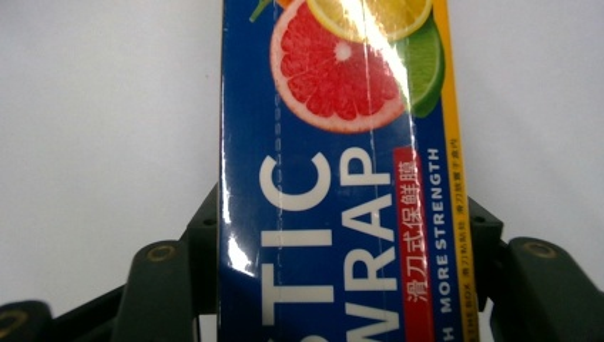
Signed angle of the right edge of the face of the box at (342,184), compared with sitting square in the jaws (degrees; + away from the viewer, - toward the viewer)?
-2
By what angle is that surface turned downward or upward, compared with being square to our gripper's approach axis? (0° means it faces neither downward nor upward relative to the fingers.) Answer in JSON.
{"direction": "up", "degrees": 26}
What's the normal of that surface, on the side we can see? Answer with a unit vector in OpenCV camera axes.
[-0.03, -0.14, -0.99]
